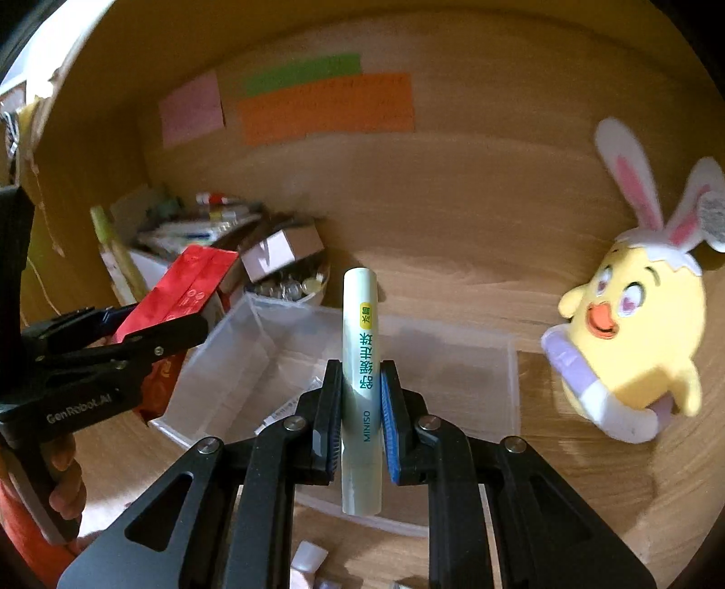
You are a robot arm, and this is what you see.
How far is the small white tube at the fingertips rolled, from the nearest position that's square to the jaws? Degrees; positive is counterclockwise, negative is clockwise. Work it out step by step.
Ends: upper (358,267); lower (362,515)
Axis, lower to upper (right, down, forward): x=-0.02, y=-0.93, z=0.37
Fingers: x=-0.02, y=-0.23, z=0.97
Result: 1
